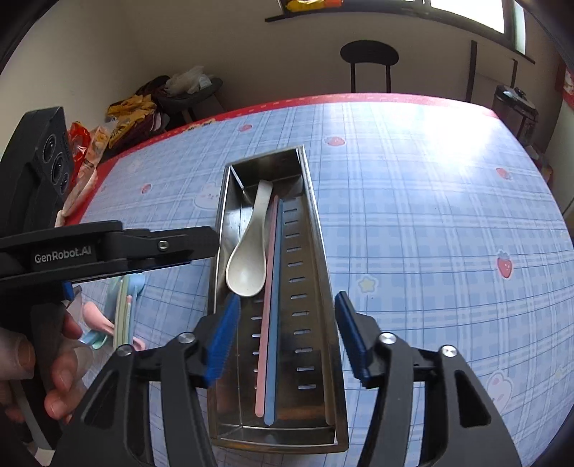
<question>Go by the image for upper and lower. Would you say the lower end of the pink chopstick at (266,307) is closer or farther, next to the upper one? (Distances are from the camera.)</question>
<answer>closer</answer>
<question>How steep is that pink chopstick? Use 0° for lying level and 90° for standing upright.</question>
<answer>1 degree</answer>
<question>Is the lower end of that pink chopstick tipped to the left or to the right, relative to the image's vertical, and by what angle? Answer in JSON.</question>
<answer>{"direction": "left", "degrees": 4}</answer>
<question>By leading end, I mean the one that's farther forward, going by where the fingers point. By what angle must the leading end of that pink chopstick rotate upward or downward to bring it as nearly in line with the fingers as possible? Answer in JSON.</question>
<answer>{"turn": "down", "degrees": 44}</answer>
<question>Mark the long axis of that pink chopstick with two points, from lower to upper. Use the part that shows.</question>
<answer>(259,417) and (276,195)</answer>
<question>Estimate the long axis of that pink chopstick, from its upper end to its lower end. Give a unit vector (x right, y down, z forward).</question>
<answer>[-0.04, 0.84, -0.54]</answer>
